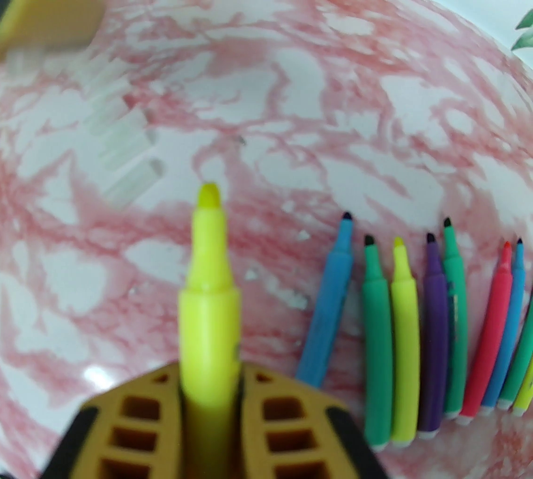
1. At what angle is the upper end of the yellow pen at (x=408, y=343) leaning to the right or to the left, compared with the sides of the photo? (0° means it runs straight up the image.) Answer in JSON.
{"direction": "left", "degrees": 1}
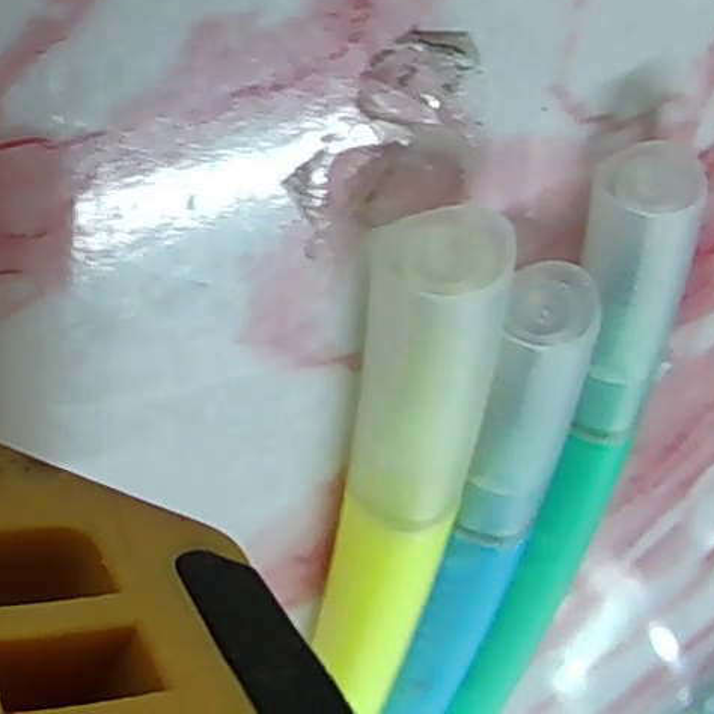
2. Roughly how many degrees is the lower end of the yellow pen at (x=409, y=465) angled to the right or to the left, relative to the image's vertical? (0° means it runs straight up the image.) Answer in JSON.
{"direction": "left", "degrees": 12}
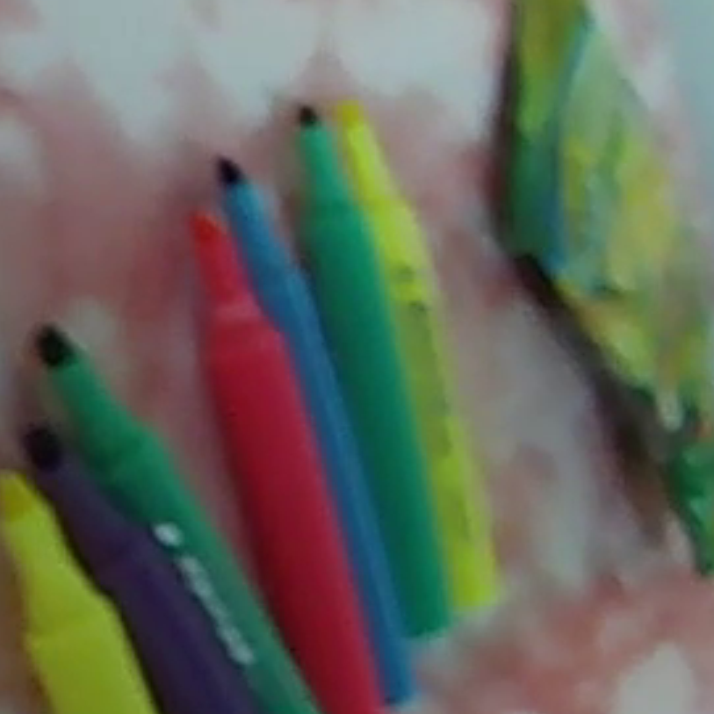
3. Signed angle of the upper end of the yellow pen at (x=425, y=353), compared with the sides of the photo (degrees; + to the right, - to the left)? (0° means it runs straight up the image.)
-14
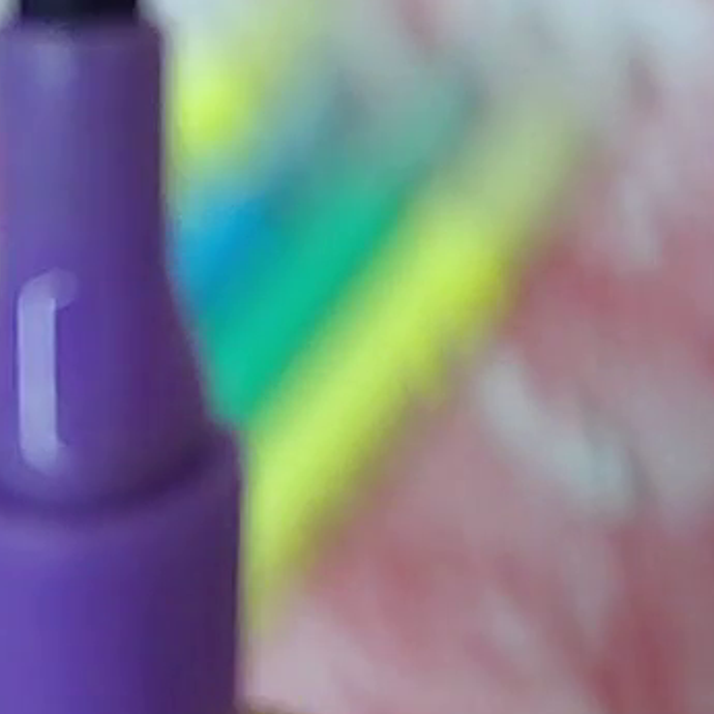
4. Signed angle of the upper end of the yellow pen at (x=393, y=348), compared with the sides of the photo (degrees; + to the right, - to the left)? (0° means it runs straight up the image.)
35
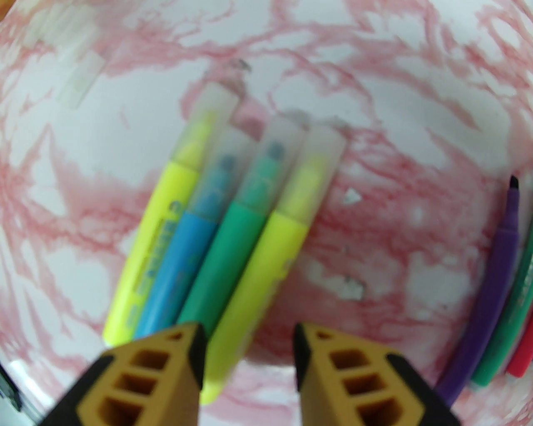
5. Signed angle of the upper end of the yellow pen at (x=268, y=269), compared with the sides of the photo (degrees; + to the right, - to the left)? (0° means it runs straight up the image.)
26
